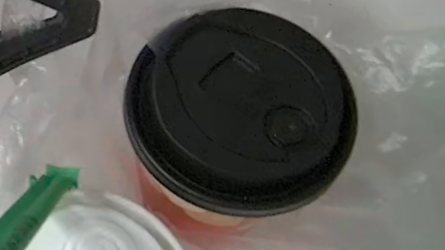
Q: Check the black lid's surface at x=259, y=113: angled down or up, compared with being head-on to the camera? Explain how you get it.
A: Normal (right, down, forward): [0.23, -0.37, -0.90]
Result: up
